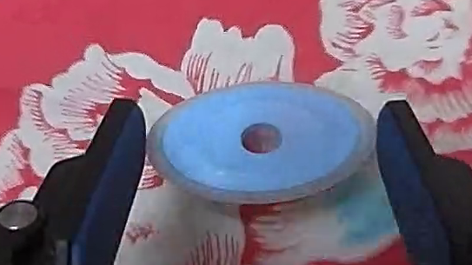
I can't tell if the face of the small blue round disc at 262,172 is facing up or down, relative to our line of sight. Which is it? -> up
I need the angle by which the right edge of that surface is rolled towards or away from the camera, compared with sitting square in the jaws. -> 6 degrees towards
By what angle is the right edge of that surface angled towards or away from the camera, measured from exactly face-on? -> 6 degrees towards
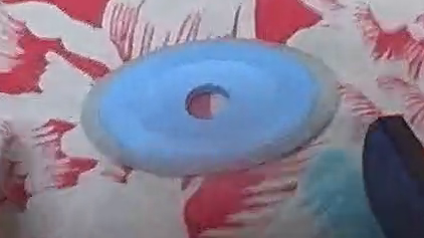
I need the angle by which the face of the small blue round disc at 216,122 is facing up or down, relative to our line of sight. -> 16 degrees up
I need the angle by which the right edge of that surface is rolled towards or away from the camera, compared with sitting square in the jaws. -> 5 degrees towards
